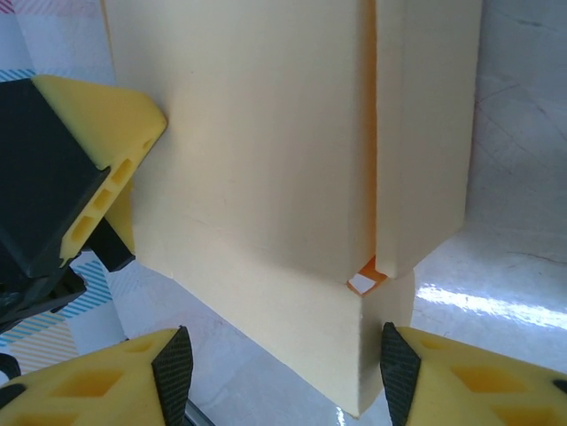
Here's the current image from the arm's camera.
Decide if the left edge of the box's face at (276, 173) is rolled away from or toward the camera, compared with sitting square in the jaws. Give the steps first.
Normal (right, down, forward): (-0.72, 0.23, -0.66)
Line between the fingertips: (1.00, -0.01, 0.00)
Result: away
